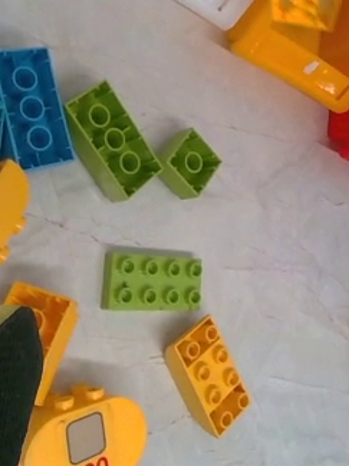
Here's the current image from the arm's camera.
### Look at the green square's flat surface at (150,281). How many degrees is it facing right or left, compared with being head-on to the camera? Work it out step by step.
Normal (right, down, forward): [0.56, -0.06, -0.82]
Result: 32° right

